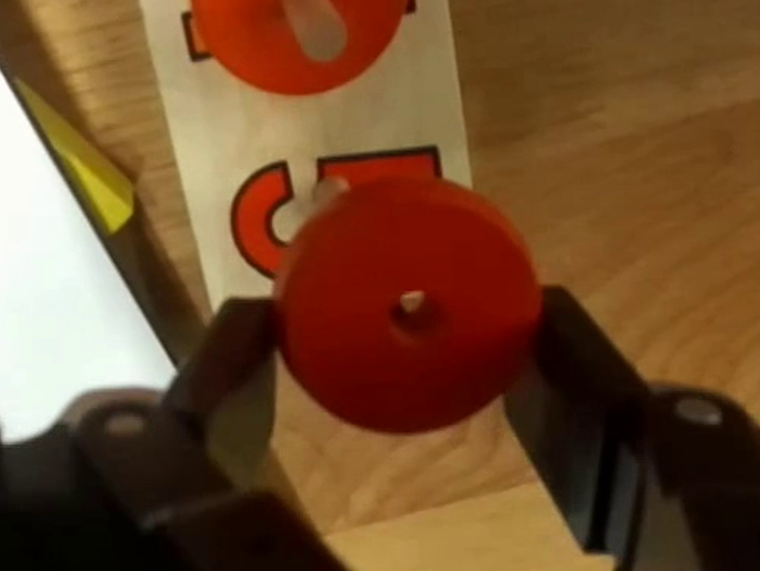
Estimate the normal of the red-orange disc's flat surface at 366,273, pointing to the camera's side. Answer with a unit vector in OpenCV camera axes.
(0.14, 0.28, -0.95)
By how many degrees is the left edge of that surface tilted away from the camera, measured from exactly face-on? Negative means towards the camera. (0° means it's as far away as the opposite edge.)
-8
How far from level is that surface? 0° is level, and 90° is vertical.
10 degrees
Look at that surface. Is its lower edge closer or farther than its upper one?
farther
